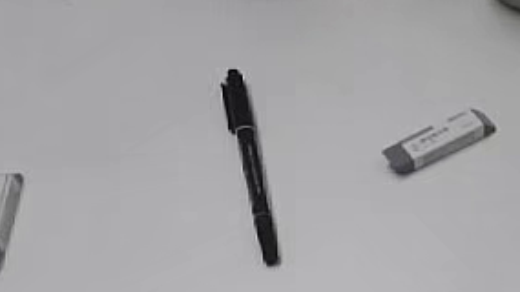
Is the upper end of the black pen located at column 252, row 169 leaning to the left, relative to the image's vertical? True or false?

true

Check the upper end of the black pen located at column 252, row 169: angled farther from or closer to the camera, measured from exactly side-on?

farther from the camera

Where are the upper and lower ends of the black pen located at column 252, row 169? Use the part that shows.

column 230, row 70 and column 274, row 265

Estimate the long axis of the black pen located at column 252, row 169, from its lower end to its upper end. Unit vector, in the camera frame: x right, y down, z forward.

[-0.14, -0.67, 0.73]

